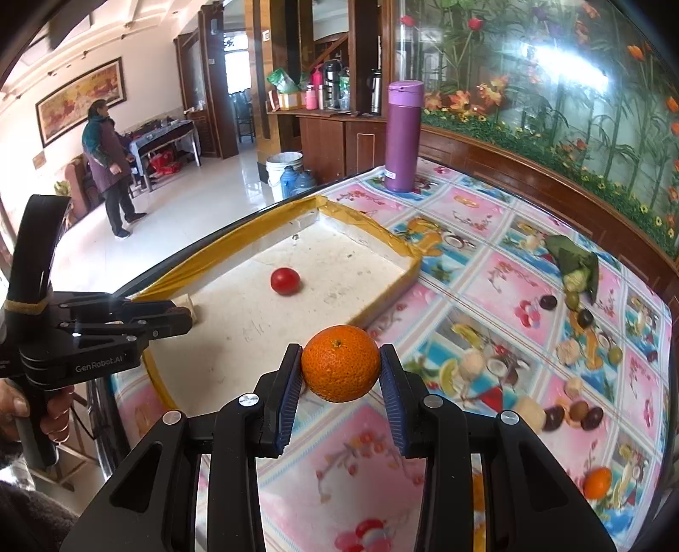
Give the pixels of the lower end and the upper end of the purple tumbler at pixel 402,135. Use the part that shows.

397,192 and 405,79

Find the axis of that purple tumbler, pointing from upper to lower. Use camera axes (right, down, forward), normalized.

[0.02, 0.74, 0.68]

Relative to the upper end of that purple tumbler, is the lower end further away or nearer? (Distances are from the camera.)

further away

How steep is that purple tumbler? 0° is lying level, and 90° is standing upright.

89 degrees

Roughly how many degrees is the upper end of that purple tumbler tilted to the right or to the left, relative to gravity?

0 degrees

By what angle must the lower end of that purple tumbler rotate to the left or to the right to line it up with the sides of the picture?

turn it 4 degrees to the right

